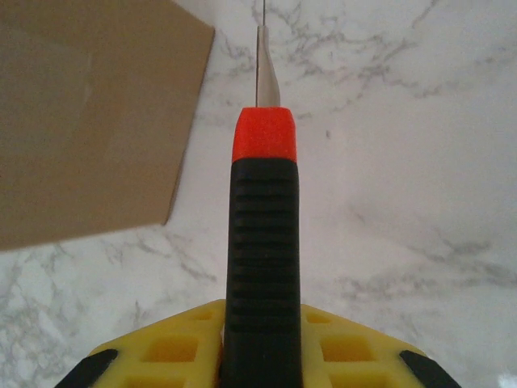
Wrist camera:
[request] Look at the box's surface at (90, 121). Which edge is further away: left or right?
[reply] the right edge
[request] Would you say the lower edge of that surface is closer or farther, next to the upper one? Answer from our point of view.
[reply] farther
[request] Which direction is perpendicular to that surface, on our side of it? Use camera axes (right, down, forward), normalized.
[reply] [0.85, 0.35, -0.39]
